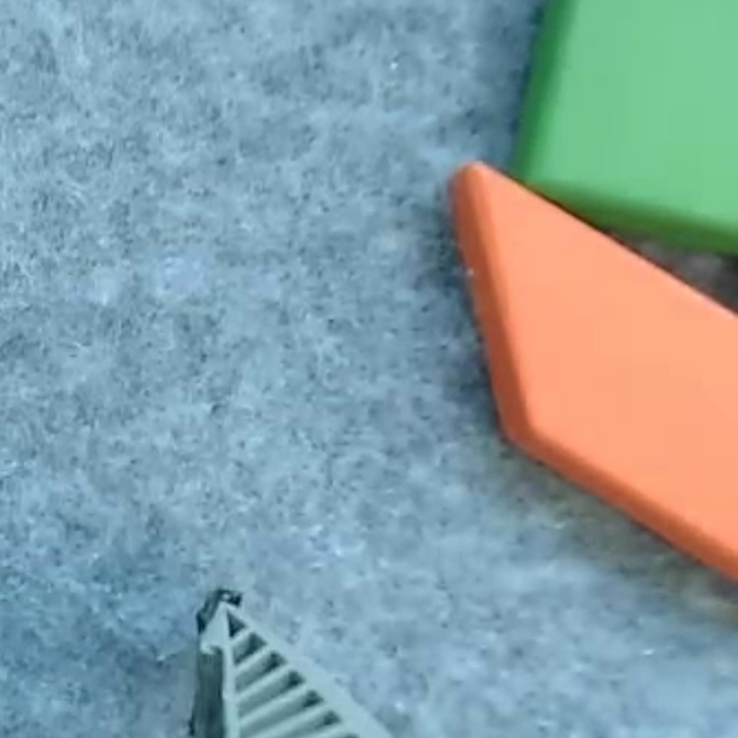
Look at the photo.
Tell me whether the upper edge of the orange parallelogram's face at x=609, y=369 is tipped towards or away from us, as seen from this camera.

away

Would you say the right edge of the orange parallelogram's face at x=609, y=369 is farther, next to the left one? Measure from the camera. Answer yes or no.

yes

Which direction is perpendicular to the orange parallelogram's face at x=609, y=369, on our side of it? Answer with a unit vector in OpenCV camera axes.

[0.18, -0.15, -0.97]

